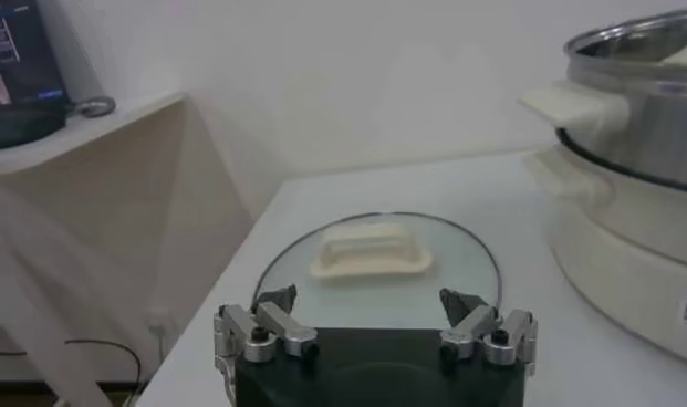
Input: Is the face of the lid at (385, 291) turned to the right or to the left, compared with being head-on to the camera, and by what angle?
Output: left by 11 deg
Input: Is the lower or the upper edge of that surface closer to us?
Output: lower
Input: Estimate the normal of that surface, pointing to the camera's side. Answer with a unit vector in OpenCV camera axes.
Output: [-0.20, -0.85, -0.48]
